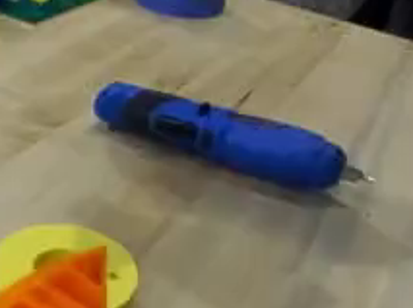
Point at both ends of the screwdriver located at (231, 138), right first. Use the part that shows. (372, 182) and (96, 97)
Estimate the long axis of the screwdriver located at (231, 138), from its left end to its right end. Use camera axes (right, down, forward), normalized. (0.93, 0.30, -0.20)
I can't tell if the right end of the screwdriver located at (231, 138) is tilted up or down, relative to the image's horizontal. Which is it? Down.
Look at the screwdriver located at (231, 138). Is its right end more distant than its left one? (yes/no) No.
